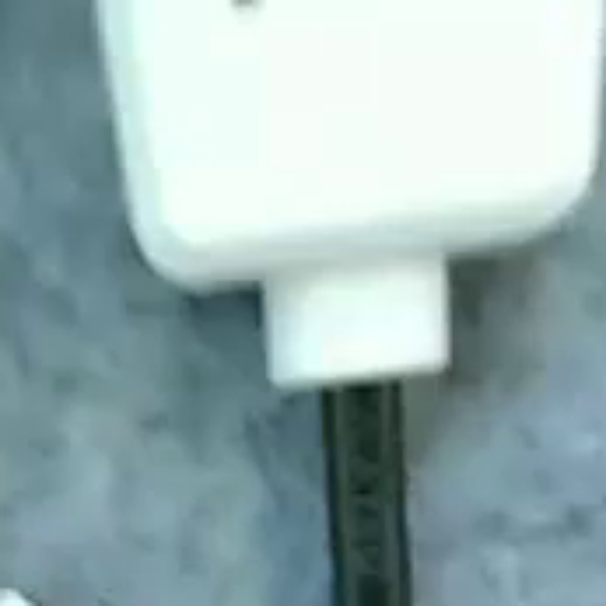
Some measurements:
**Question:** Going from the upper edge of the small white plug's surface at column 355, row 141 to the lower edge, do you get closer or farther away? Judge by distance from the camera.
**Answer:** Closer

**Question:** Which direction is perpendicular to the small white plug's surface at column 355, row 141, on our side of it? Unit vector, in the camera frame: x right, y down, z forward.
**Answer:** (-0.01, -0.09, -1.00)

